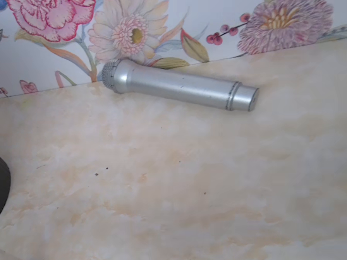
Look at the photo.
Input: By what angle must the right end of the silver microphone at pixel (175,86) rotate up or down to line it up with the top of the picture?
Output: turn it 10 deg up
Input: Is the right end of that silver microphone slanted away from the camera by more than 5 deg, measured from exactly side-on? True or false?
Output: false
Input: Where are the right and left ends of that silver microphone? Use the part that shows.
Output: (256,101) and (101,72)
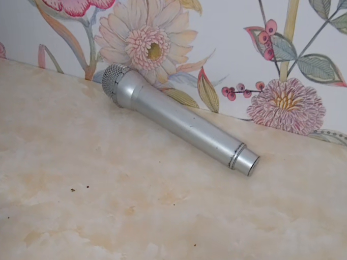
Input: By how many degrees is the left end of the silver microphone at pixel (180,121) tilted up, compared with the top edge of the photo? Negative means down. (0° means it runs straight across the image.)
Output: 32
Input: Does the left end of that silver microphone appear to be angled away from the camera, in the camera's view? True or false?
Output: true
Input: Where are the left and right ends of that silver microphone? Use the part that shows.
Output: (103,73) and (254,166)
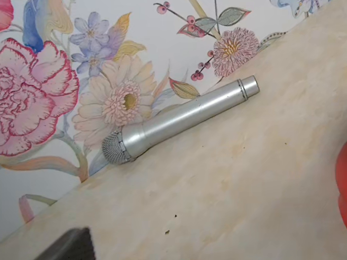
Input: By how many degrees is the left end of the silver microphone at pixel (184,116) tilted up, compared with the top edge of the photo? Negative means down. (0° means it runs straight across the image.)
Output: -25
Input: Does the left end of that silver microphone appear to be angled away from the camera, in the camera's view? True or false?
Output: true
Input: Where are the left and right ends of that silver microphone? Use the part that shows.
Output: (103,155) and (257,82)
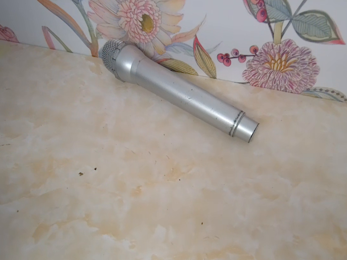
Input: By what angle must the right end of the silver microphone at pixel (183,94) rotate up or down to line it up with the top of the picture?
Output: turn it 29 deg up
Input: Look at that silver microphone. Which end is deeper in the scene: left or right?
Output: the left end
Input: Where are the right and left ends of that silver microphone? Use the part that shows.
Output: (253,134) and (102,48)
